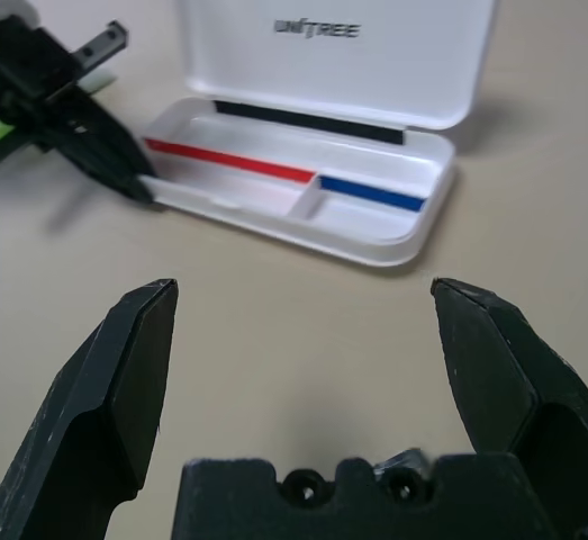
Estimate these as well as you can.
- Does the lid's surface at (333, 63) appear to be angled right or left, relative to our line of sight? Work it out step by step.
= Normal (right, down, forward): [-0.47, 0.52, -0.72]
Result: Left.
